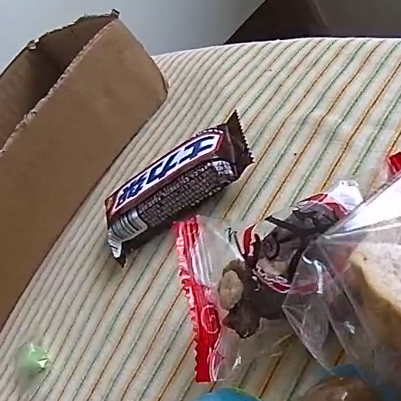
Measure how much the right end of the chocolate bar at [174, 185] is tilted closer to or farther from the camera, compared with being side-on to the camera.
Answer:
12 degrees closer to the camera
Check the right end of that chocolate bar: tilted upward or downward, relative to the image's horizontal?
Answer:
upward
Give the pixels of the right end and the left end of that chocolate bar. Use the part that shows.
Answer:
[250, 133] and [102, 241]
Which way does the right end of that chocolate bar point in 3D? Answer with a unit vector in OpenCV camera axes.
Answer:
[0.81, -0.56, -0.17]
